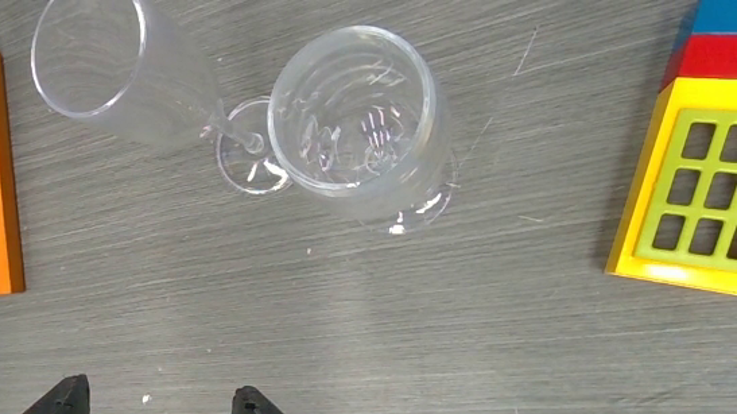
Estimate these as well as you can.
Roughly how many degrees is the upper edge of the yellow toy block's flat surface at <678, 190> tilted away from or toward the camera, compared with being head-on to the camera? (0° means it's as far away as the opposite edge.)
Away by 8°.

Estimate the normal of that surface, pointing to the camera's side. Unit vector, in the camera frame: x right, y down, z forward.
(-0.23, -0.13, -0.96)

